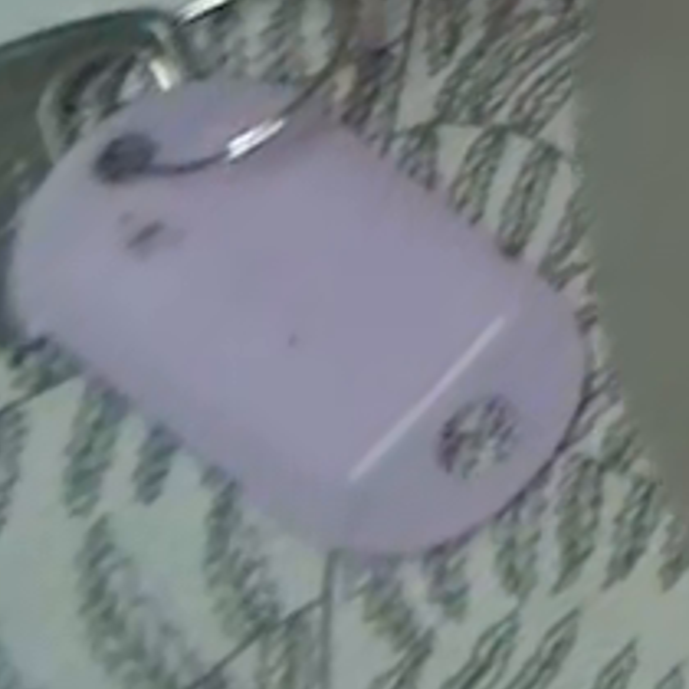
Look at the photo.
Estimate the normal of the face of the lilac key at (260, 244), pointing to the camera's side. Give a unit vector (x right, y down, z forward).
(0.11, -0.33, -0.94)
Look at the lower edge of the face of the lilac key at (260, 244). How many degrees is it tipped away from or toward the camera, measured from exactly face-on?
21 degrees toward
